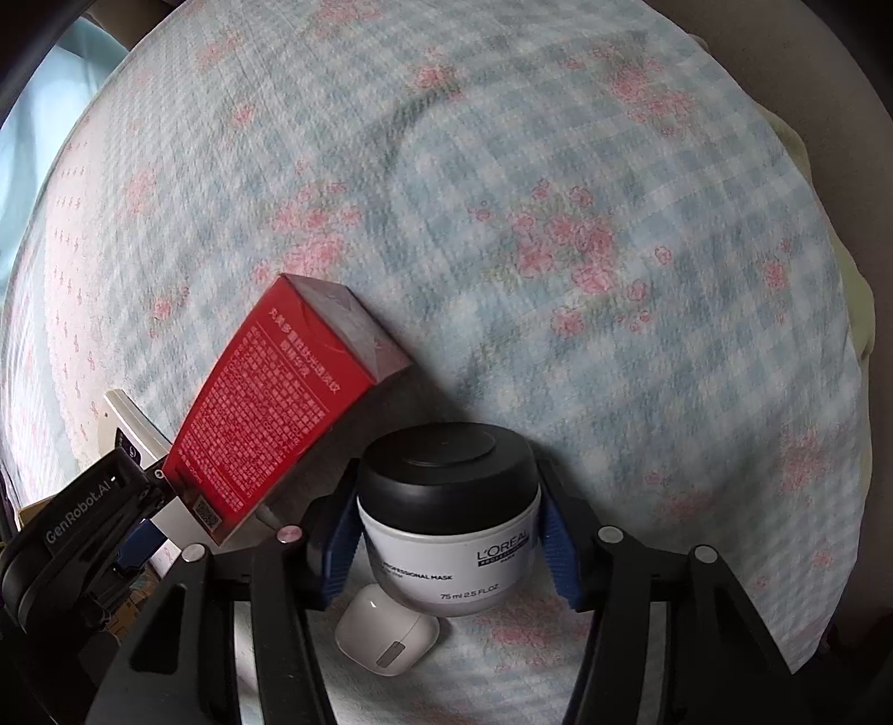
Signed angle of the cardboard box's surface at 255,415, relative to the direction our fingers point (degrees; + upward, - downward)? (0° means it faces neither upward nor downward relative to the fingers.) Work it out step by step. Normal (right, down, forward): x=-0.10, y=0.11, z=-0.99
Fingers: x=0.01, y=-0.21, z=0.98
Result: 6
